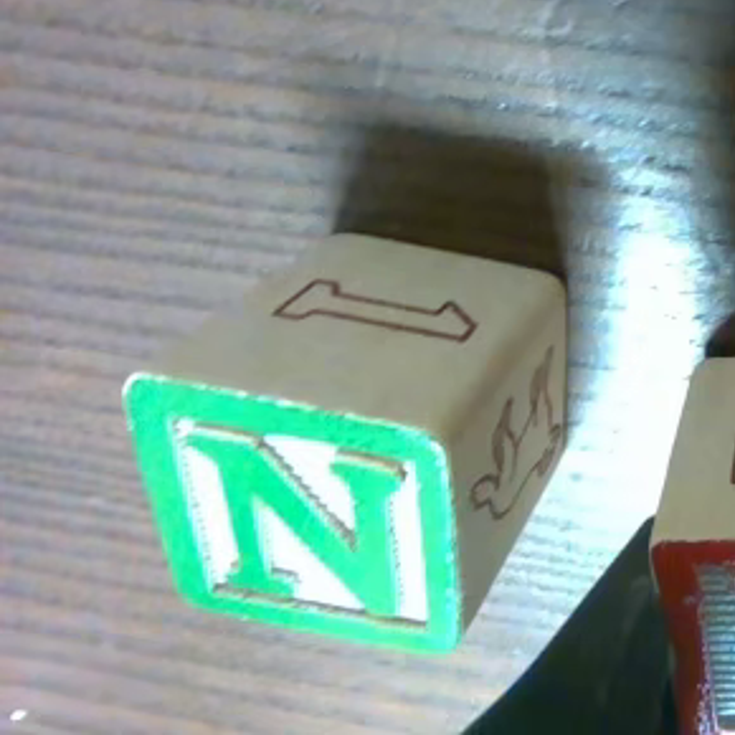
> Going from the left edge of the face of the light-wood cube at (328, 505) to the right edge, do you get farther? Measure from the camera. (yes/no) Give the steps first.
Normal (right, down, forward): x=-0.47, y=0.52, z=-0.71
Result: No.
